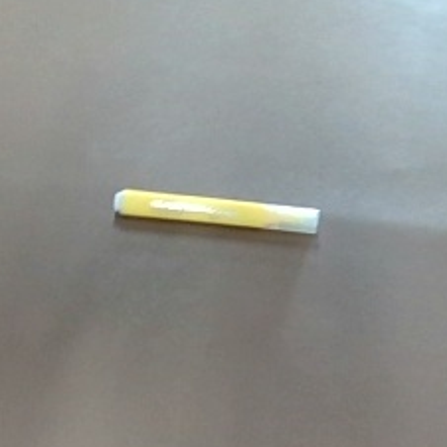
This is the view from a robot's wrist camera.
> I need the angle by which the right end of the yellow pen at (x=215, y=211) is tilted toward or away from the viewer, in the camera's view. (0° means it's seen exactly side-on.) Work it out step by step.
Ends: right (x=318, y=222); left (x=115, y=201)
Axis, left to right (right, down, forward): x=0.99, y=0.11, z=0.00
Result: Toward by 1 degree.
